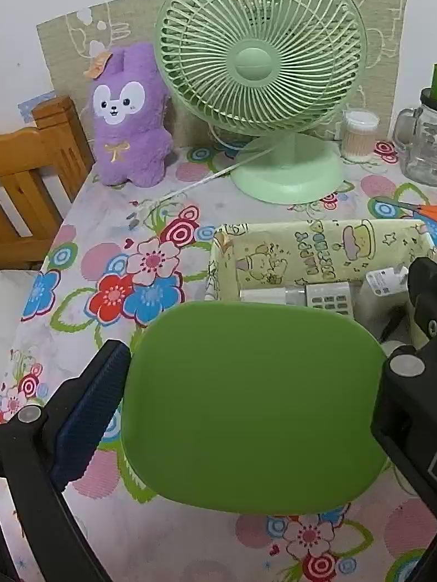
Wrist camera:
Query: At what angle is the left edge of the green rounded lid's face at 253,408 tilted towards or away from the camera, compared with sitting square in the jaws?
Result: 0°
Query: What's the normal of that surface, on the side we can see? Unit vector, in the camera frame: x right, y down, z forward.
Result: [-0.08, -0.33, -0.94]
